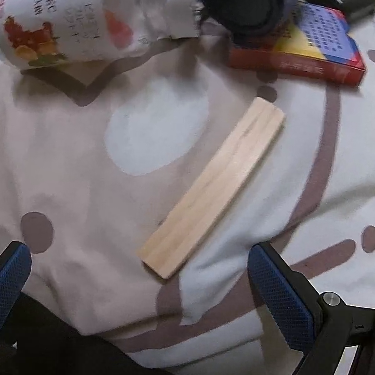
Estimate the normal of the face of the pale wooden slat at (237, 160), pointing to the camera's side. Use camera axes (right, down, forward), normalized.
(0.04, -0.14, -0.99)
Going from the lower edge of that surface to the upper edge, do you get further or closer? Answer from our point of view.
further
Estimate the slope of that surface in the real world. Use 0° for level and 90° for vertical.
7 deg
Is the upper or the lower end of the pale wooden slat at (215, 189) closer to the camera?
lower
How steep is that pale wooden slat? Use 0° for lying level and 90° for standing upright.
1 deg
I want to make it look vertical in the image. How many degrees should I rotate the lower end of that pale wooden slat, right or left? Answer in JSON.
{"turn": "right", "degrees": 37}
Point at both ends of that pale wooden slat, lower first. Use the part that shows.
(150, 269) and (274, 104)
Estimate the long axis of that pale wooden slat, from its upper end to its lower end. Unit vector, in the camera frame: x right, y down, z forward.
(-0.61, 0.78, -0.11)
